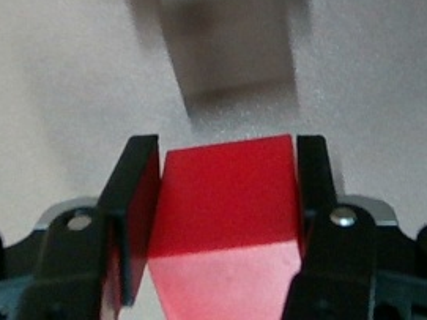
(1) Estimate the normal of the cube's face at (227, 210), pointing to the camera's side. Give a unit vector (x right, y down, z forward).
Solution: [-0.18, -0.72, -0.67]
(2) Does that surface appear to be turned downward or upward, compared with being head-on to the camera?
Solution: Up
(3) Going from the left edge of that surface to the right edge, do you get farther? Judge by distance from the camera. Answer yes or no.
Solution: No
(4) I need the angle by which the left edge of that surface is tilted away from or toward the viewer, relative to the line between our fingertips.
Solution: Away by 7°
